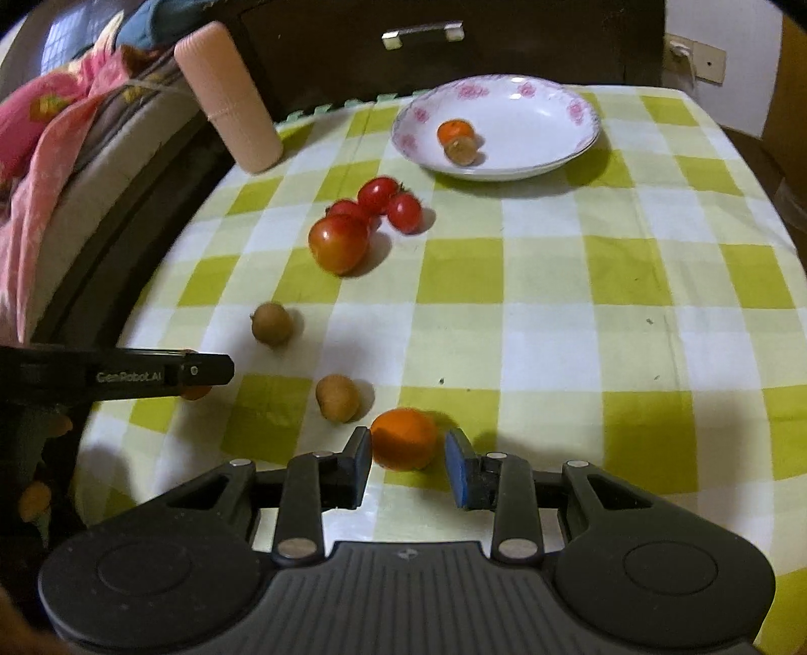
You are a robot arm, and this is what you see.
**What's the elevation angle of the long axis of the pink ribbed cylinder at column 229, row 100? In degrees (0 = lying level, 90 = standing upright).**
89°.

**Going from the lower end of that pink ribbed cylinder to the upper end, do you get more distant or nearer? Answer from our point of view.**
Nearer.

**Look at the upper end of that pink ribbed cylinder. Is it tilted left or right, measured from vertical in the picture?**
Left.

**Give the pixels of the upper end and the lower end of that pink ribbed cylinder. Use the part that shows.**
column 190, row 34 and column 270, row 168

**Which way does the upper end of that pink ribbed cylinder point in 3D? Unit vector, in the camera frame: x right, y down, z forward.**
[-0.24, -0.50, -0.83]

